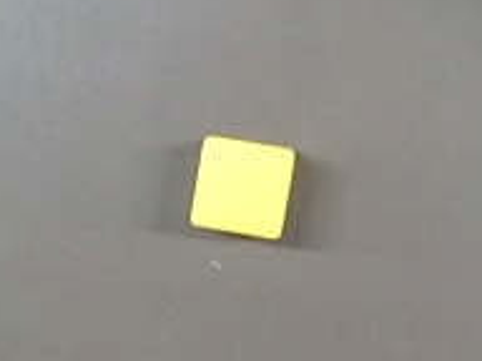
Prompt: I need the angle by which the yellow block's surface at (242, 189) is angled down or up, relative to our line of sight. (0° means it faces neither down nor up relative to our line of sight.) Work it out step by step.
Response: Normal (right, down, forward): (-0.07, 0.03, -1.00)
Result: 3 degrees down

